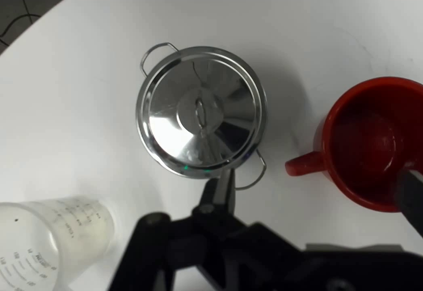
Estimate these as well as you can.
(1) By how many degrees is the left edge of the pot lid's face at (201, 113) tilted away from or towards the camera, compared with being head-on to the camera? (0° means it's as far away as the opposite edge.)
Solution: Away by 15 degrees.
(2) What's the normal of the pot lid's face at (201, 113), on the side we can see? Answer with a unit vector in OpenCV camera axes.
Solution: [-0.23, 0.00, -0.97]
